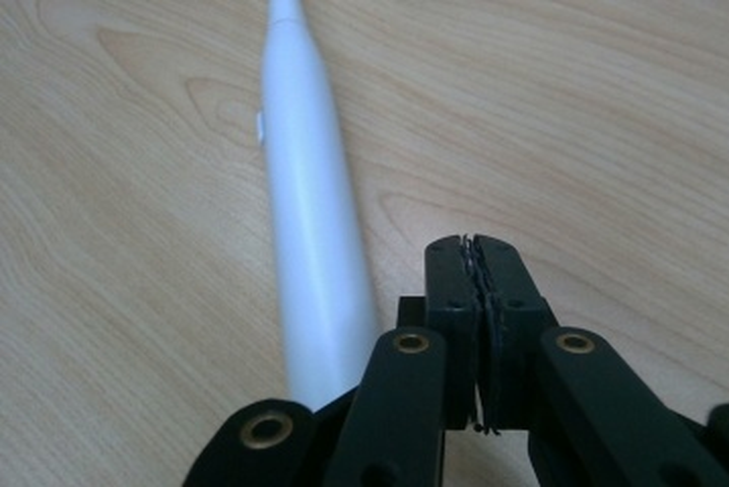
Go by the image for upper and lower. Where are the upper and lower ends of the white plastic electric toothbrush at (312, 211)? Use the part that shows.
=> (282, 0) and (340, 404)
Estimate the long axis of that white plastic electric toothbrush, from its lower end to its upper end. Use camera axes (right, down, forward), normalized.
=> (-0.17, -0.90, 0.41)
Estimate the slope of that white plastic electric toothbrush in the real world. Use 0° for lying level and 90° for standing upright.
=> 2 deg.
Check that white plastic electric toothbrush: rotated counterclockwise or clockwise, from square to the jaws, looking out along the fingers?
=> Counterclockwise.
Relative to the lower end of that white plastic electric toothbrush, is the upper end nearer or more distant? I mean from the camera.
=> More distant.
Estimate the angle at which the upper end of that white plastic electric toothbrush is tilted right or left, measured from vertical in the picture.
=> 8 deg left.
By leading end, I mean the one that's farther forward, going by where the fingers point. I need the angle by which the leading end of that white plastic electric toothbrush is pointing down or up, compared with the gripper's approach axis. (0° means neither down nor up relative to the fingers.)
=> 49 deg up.
